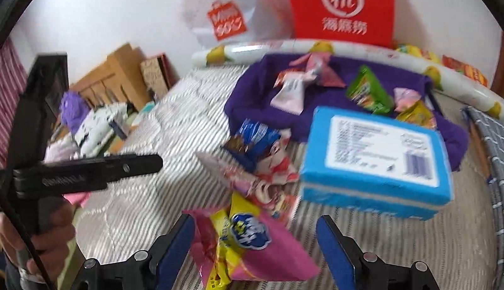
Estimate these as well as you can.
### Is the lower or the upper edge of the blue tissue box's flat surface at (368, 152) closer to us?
The lower edge

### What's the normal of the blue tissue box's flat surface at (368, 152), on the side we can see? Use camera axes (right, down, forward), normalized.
[-0.23, -0.63, -0.74]

